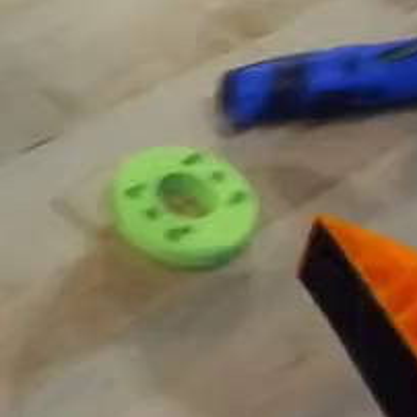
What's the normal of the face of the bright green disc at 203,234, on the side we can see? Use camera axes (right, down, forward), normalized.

(0.26, -0.61, -0.75)

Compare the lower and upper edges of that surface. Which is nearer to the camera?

The lower edge

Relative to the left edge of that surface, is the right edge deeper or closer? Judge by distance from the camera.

Deeper

